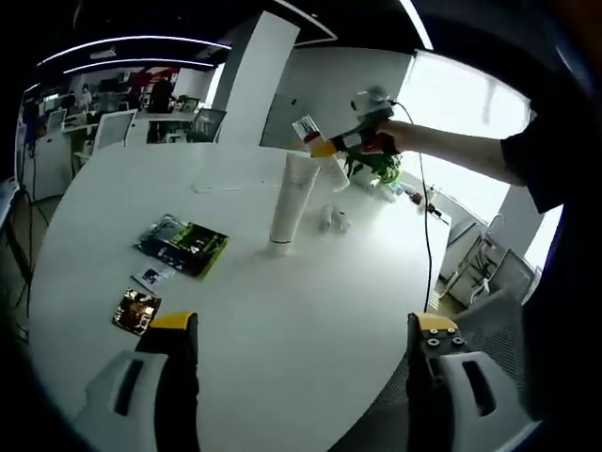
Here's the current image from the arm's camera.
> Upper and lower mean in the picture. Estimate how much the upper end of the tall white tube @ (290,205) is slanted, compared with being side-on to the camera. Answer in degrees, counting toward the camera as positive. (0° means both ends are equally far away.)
25
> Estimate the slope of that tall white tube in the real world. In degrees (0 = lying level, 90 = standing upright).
88 degrees
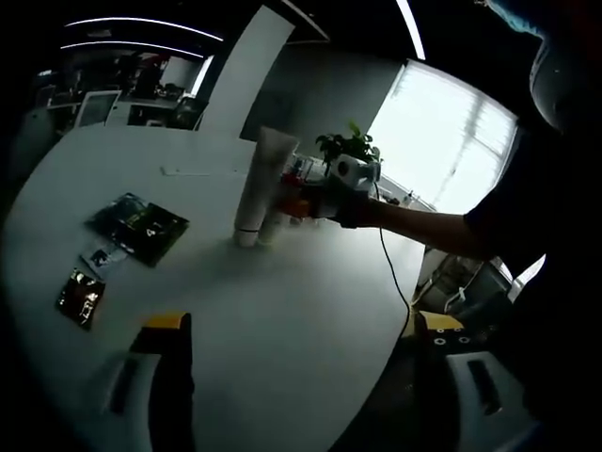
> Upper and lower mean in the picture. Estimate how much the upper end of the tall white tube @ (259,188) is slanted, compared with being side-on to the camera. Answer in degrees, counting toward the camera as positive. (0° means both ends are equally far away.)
21
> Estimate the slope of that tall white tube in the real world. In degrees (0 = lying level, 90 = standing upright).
88 degrees
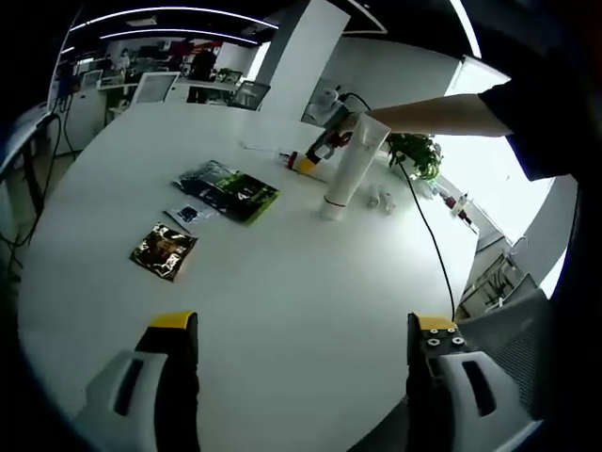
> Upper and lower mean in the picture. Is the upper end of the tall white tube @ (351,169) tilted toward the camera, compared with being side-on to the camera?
yep
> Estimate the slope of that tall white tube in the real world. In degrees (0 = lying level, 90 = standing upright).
88 degrees
